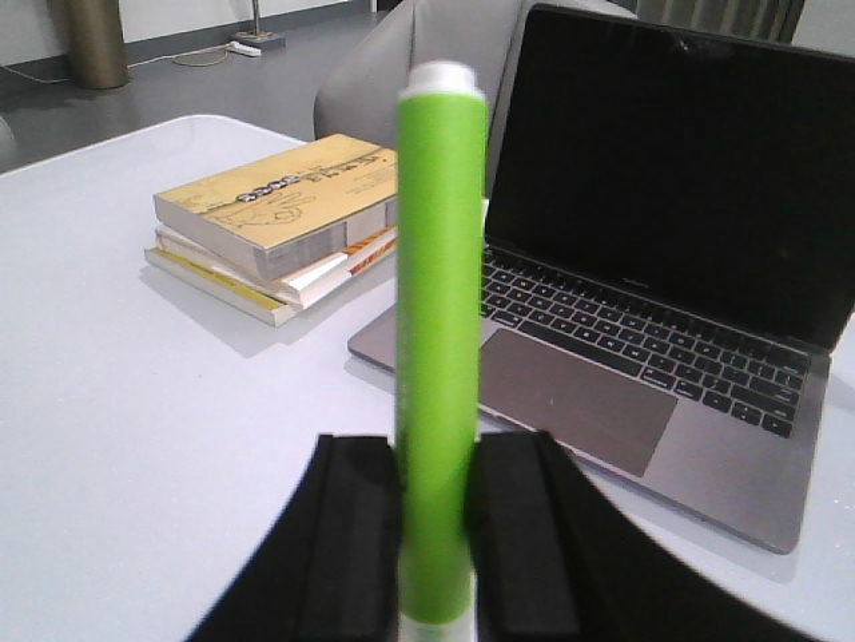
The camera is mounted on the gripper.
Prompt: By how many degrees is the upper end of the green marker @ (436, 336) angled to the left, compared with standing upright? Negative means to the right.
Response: 3

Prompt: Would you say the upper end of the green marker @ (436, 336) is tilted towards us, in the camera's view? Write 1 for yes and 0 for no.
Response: 1

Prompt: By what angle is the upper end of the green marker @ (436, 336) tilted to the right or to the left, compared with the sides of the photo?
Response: 0°.

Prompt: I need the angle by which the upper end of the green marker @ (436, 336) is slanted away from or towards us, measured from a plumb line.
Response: Away from us by 24°.

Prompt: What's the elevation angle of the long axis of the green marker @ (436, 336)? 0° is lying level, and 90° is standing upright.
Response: 66°.

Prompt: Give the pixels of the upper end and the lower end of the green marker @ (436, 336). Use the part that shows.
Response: (437, 62) and (435, 624)

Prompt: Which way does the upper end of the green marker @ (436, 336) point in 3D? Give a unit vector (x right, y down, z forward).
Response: [0.00, -0.97, -0.22]

